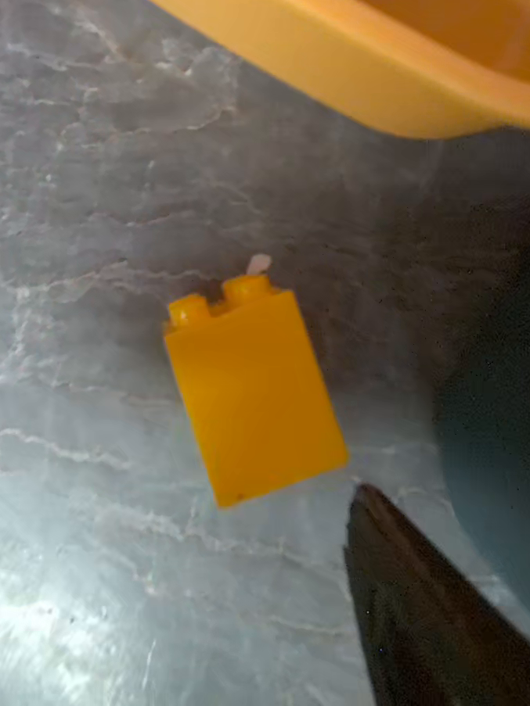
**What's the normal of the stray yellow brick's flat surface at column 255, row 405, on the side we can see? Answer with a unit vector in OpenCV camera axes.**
(0.20, 0.14, -0.97)

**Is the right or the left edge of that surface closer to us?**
The left edge

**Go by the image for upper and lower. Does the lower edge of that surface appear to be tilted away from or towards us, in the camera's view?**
Away from us

